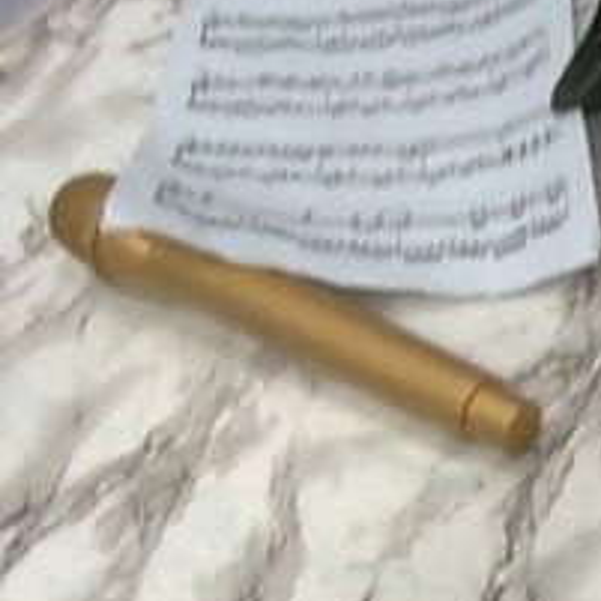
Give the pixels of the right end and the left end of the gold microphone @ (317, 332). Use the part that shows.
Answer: (540, 429) and (45, 214)
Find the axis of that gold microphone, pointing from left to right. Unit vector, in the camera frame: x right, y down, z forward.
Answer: x=0.75, y=0.33, z=-0.58
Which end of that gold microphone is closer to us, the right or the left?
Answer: right
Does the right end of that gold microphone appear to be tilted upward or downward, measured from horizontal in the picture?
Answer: down
